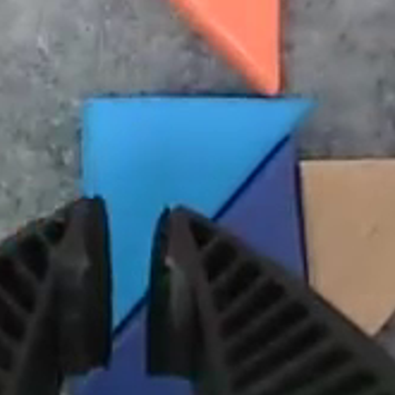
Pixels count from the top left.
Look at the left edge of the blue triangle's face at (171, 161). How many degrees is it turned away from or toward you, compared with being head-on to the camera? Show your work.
Normal (right, down, forward): [0.20, -0.01, -0.98]
Result: 10° toward.
